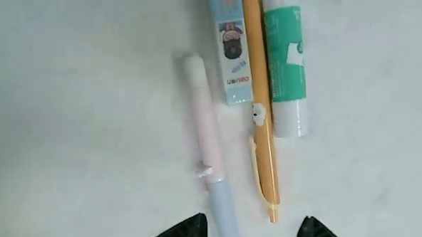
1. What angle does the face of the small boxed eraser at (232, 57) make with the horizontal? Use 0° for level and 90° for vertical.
4 deg
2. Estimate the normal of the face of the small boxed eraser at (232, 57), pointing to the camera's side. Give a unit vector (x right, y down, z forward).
(0.05, 0.06, -1.00)
